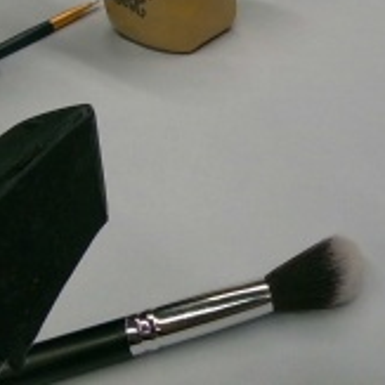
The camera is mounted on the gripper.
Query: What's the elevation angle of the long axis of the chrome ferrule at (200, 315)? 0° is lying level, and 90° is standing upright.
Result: 2°
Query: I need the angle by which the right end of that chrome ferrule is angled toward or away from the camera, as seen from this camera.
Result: toward by 3°
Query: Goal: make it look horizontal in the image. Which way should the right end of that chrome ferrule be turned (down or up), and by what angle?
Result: turn it down by 16°
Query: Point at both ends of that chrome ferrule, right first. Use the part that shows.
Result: (270, 295) and (126, 336)
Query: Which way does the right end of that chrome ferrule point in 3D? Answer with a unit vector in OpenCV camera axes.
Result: x=0.98, y=-0.21, z=-0.02
